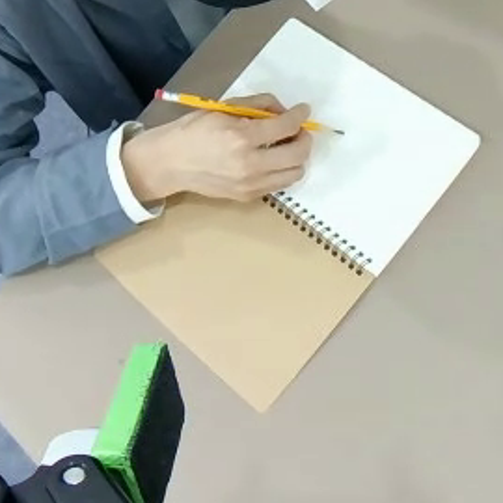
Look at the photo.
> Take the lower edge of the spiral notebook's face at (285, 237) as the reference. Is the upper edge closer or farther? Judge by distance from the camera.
Farther
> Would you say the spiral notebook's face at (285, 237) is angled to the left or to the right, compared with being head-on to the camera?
Left
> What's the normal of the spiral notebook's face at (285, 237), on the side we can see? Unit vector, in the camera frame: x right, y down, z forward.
x=-0.28, y=-0.19, z=-0.94
